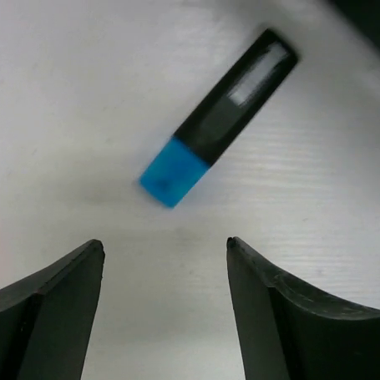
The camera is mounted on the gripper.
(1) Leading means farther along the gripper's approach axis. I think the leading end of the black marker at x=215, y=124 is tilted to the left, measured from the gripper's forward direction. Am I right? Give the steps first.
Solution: Ends: upper x=286, y=43; lower x=153, y=196
Axis, lower to upper (right, down, forward): x=0.66, y=-0.76, z=0.02
Fingers: x=-0.03, y=-0.74, z=0.67
Result: no
